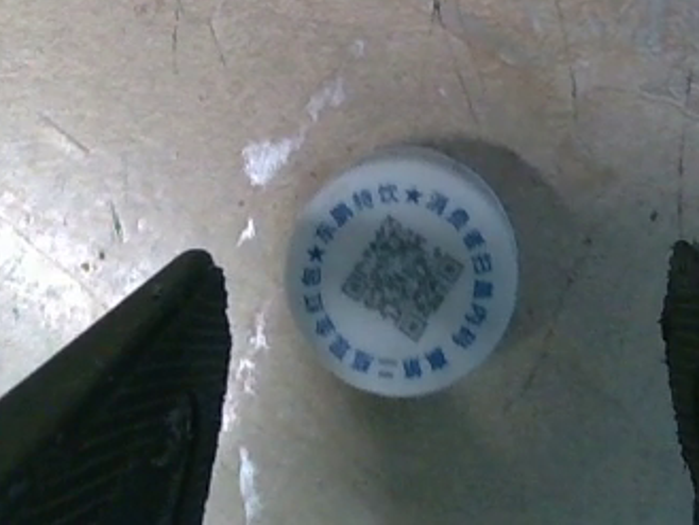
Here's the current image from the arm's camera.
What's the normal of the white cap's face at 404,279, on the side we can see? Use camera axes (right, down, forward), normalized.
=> (-0.12, 0.18, -0.98)
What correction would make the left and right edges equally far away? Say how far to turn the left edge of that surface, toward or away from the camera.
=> Turn it toward the camera by 3 deg.
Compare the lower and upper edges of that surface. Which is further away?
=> Lower.
